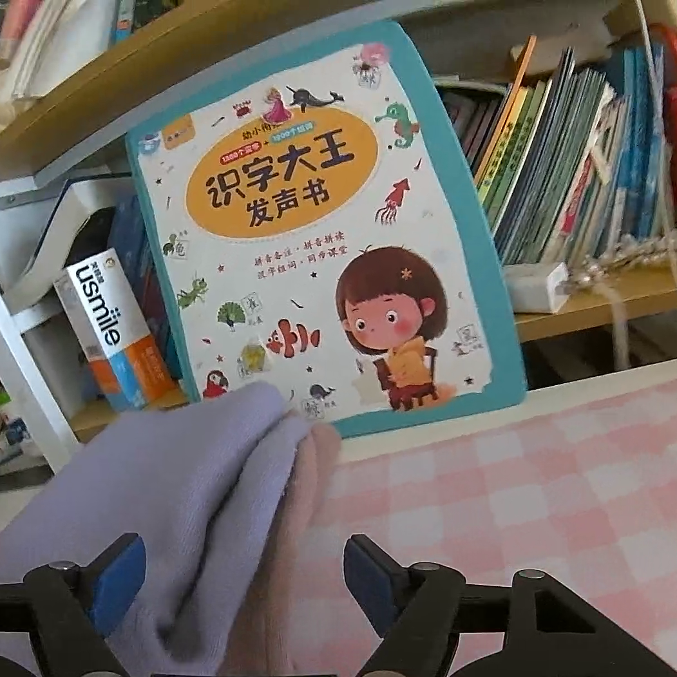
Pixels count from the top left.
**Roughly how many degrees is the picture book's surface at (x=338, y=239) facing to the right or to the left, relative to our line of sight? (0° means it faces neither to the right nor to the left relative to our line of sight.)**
14 degrees to the left

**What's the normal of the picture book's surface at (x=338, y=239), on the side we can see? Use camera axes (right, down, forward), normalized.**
x=-0.24, y=0.04, z=-0.97

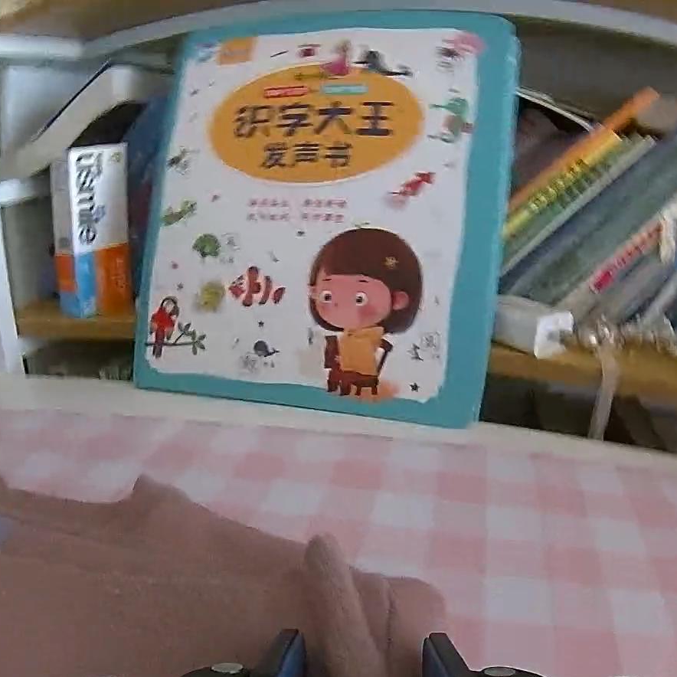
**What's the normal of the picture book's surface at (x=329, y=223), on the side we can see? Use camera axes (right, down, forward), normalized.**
x=-0.28, y=-0.04, z=-0.96

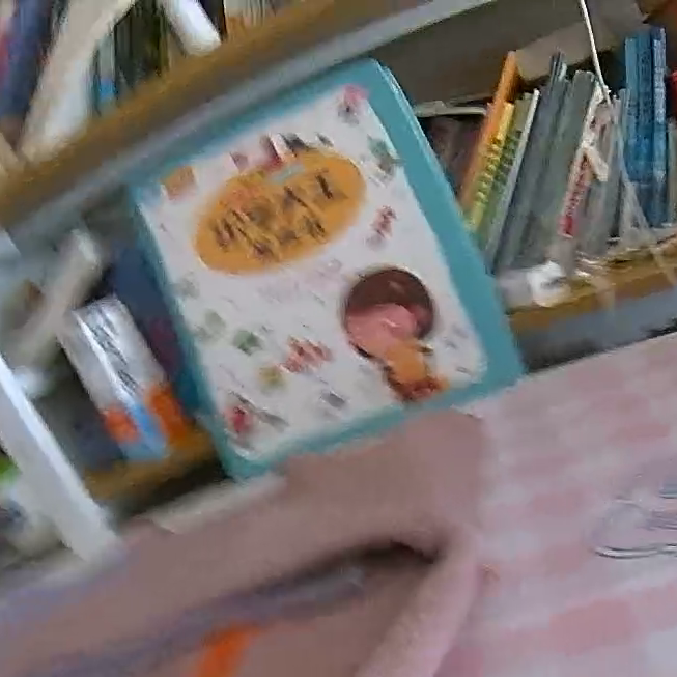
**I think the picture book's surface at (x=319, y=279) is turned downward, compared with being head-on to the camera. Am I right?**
No

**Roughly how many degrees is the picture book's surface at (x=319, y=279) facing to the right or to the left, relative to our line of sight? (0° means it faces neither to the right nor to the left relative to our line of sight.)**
20 degrees to the left

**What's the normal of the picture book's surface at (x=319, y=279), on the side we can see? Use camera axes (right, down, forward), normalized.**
x=-0.32, y=-0.08, z=-0.94

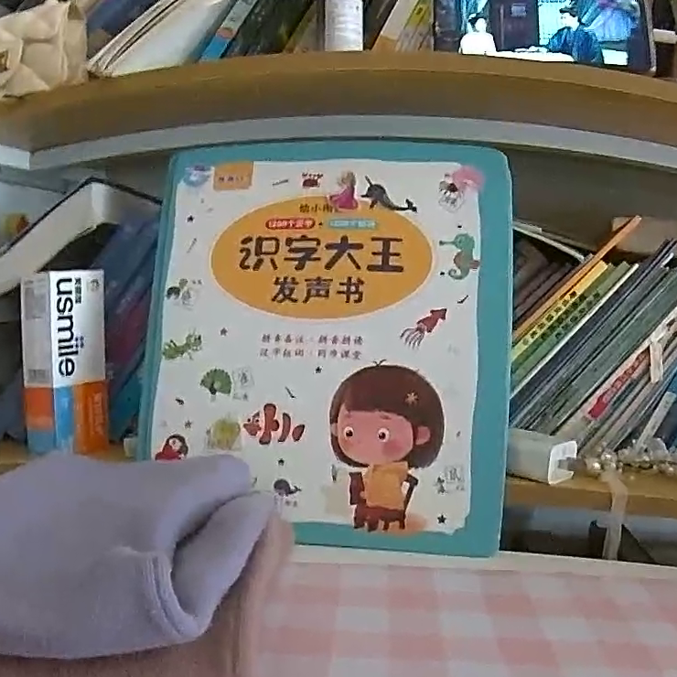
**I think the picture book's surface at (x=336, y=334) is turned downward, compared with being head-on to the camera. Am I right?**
No

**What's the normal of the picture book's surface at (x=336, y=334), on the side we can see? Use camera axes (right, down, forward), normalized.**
x=-0.12, y=-0.26, z=-0.96

